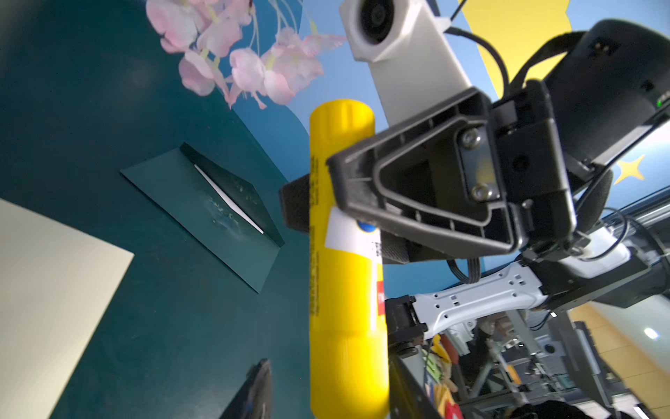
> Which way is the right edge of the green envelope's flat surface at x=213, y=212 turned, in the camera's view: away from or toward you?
Away.
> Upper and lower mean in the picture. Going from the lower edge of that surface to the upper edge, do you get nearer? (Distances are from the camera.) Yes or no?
No.
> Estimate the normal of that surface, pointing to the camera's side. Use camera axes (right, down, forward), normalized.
(0.78, -0.52, -0.33)
